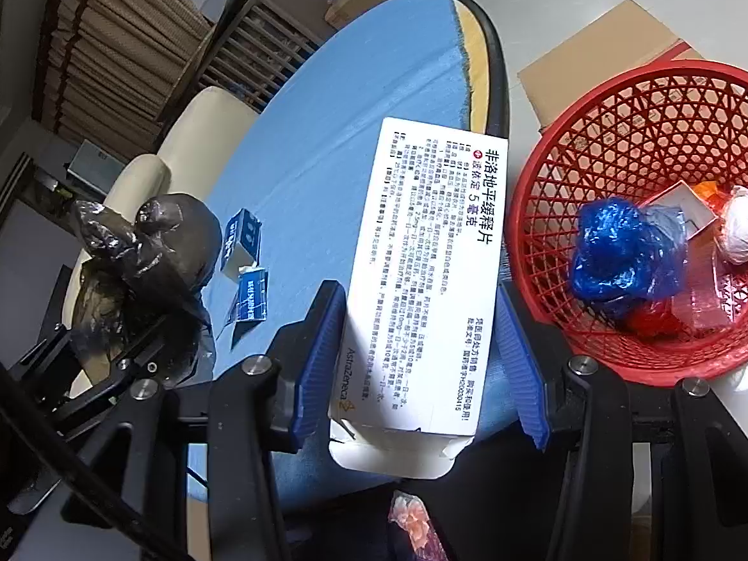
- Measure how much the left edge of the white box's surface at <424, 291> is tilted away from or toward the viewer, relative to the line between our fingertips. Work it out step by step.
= Normal (right, down, forward): [-0.05, -0.12, -0.99]
Line between the fingertips: [1.00, 0.01, -0.09]
Result: 3 degrees toward.
